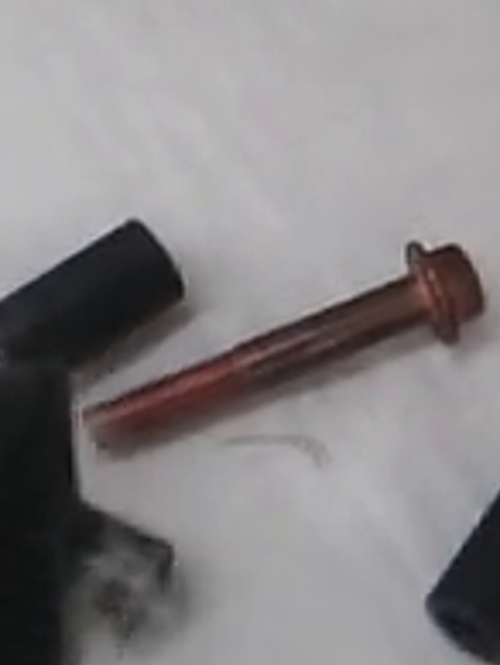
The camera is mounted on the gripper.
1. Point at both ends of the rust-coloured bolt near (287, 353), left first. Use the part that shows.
(90, 436) and (477, 274)
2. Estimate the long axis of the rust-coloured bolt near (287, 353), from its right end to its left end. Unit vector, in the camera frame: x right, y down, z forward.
x=-0.93, y=0.37, z=-0.06
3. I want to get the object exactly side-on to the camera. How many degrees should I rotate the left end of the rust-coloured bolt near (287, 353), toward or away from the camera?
Turn it 4° away from the camera
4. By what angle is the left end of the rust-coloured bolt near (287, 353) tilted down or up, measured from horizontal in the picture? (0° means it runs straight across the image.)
23° down
